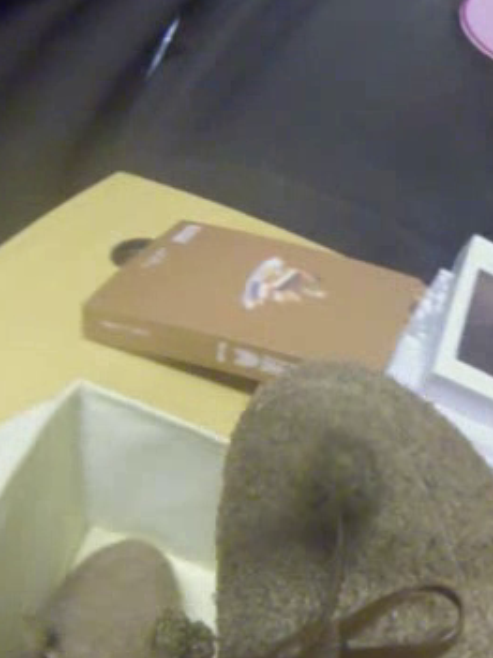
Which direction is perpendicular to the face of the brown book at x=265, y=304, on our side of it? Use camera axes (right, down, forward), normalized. [0.10, -0.77, -0.63]
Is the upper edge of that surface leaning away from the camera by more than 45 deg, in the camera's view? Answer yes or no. yes
